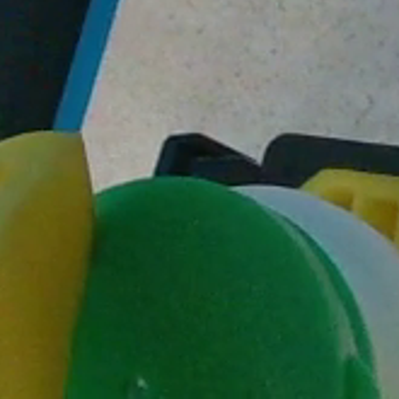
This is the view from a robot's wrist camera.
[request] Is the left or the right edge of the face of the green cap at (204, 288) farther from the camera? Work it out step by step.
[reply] Normal (right, down, forward): [-0.42, -0.30, -0.86]
Result: left
